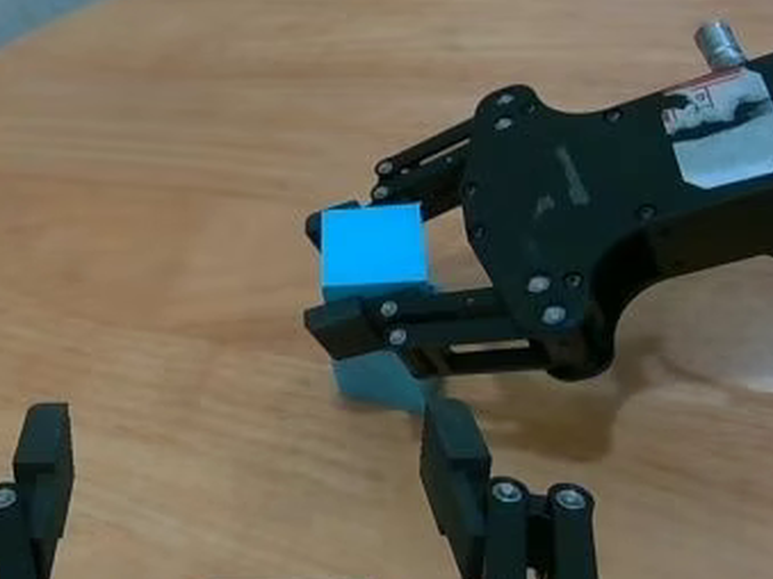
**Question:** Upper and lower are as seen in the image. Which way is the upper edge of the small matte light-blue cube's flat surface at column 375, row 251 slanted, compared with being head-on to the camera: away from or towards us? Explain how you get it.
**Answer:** Normal (right, down, forward): x=-0.12, y=-0.61, z=-0.78
Result: Away from us.

